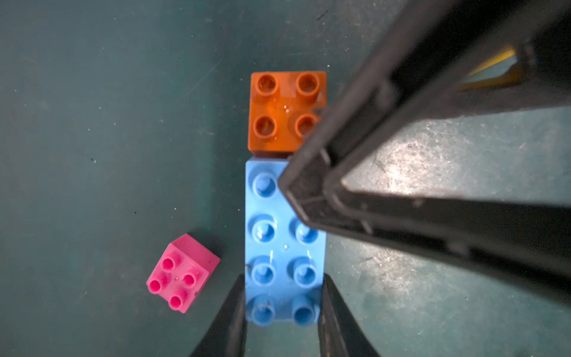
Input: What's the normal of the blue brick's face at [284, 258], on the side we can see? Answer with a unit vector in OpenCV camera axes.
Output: [0.02, 0.09, -1.00]
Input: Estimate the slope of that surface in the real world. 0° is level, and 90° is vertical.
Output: 5°
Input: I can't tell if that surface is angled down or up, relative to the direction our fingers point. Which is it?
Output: up
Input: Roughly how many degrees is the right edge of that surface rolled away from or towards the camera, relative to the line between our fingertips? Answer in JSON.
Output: {"direction": "none", "degrees": 0}
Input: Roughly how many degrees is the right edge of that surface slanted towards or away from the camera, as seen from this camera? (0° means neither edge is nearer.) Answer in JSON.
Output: {"direction": "away", "degrees": 1}
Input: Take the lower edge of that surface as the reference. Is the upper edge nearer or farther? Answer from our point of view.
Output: nearer
